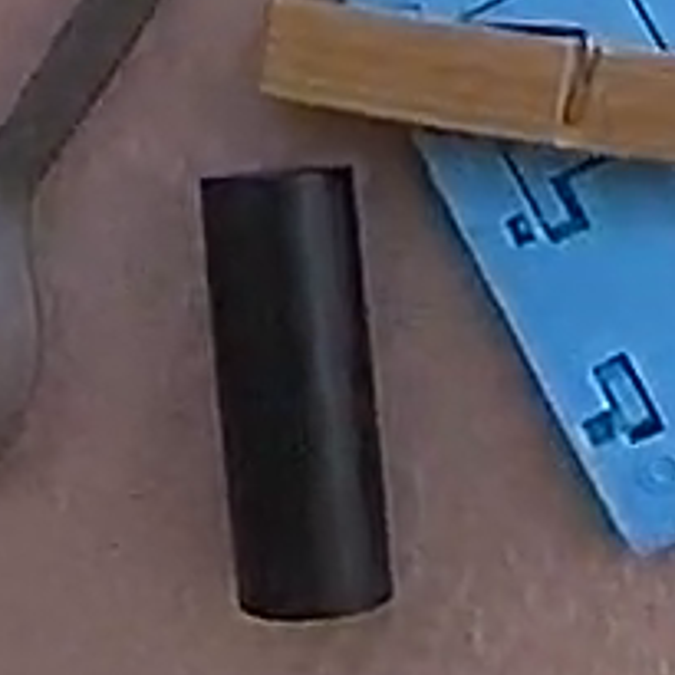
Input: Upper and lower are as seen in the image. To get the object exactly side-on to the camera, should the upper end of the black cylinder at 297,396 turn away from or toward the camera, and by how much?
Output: turn it away from the camera by 10°
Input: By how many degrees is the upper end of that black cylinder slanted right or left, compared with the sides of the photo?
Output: left by 6°
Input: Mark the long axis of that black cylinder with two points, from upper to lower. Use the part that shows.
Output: 273,168 and 322,622
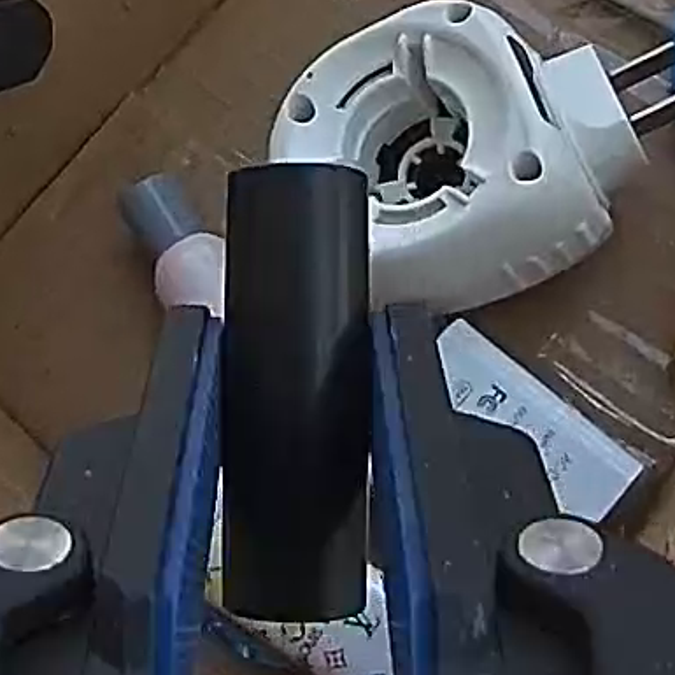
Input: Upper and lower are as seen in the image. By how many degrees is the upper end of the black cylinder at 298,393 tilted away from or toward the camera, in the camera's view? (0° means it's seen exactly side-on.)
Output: 0°
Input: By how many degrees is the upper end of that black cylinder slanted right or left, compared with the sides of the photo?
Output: right by 2°
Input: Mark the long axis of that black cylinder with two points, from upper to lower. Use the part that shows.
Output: 305,163 and 290,621
